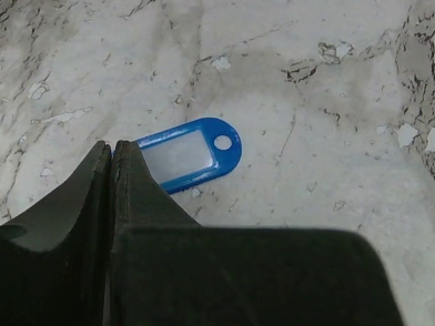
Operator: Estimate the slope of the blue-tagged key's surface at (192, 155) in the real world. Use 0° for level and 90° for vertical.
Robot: 1°
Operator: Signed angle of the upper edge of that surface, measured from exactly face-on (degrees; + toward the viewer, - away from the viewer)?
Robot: -21
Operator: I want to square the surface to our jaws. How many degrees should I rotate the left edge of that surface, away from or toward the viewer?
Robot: Turn it 6° toward the viewer
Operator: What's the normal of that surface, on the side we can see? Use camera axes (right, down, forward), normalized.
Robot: [0.06, -0.35, -0.93]
